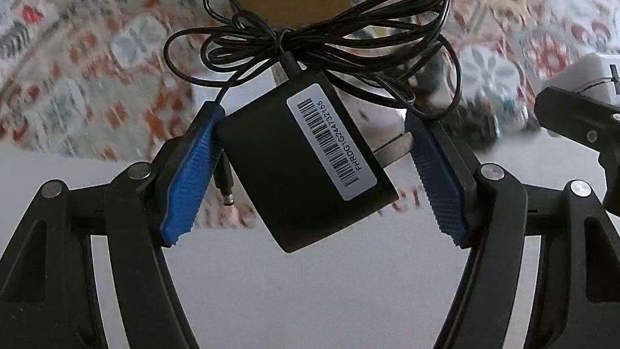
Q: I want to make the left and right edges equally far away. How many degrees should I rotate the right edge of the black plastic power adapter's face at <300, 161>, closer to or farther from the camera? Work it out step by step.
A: Normal (right, down, forward): (-0.08, 0.10, -0.99)
Result: turn it farther from the camera by 6 degrees
